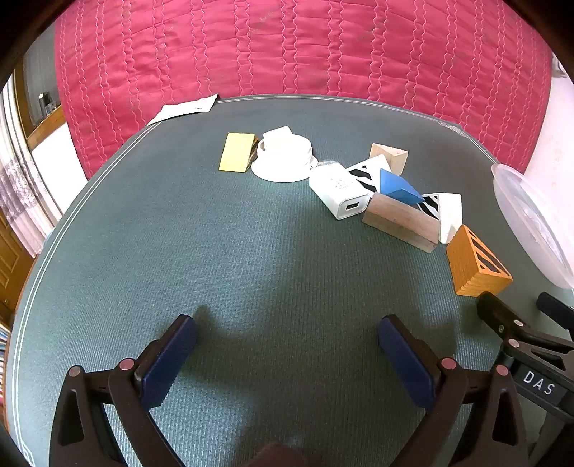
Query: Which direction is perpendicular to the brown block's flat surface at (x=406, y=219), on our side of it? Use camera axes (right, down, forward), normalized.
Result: (-0.03, -0.62, -0.79)
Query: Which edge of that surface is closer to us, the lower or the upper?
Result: the lower edge
